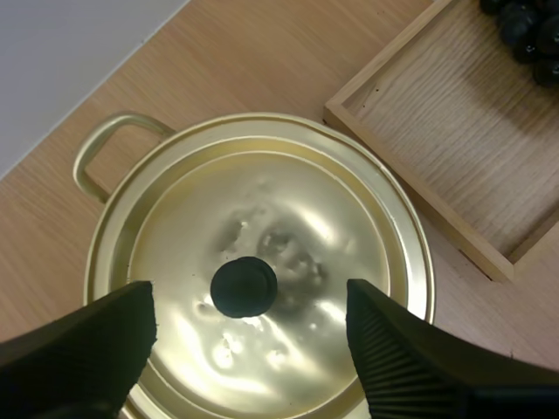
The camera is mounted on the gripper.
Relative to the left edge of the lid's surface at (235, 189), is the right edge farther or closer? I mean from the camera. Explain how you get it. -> Normal (right, down, forward): [-0.15, -0.15, -0.98]
Result: Closer.
